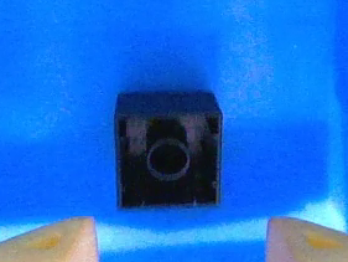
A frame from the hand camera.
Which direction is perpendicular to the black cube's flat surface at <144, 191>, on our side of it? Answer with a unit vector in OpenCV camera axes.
(0.07, 0.39, -0.92)
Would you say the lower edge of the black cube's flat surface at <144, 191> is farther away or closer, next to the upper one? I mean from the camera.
Farther away
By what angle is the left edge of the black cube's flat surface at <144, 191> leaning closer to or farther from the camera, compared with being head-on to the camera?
Closer by 1°
